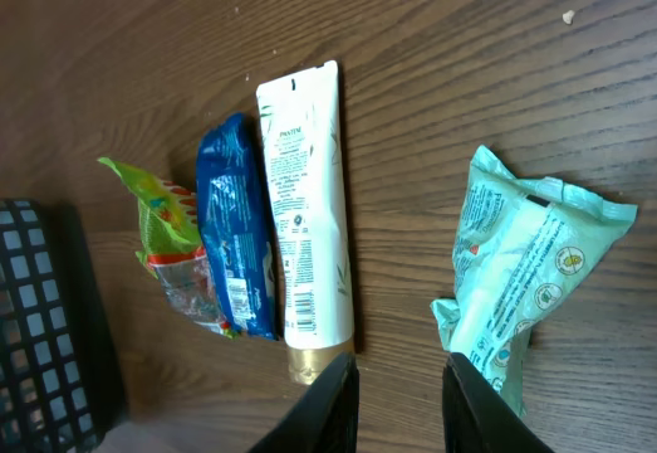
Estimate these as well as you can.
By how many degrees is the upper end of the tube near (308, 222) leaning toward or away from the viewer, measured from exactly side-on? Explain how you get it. Ends: upper (294, 61); lower (324, 381)
Axis, lower to upper (right, down, forward): x=-0.09, y=-0.99, z=0.07
Result: away from the viewer by 5 deg
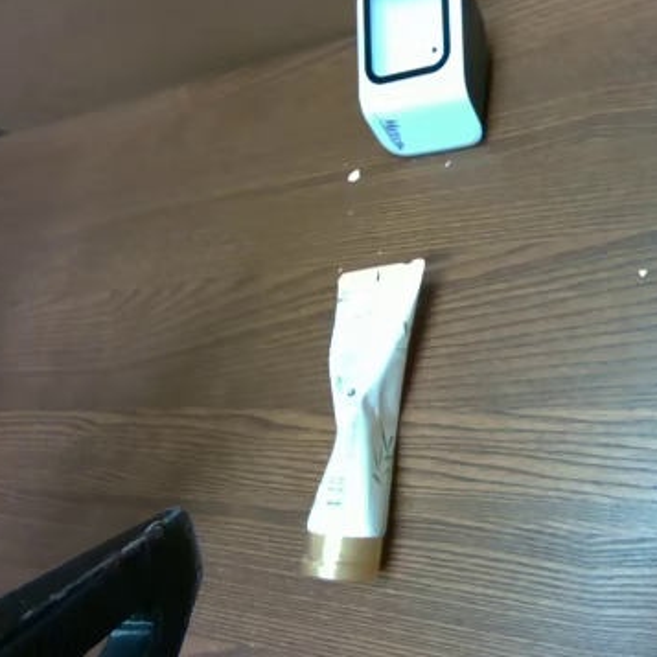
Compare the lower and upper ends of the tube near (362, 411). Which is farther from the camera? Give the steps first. Ends: lower (350, 581); upper (374, 253)
Axis, upper to lower (right, down, forward): x=-0.09, y=0.86, z=-0.51
Result: the upper end
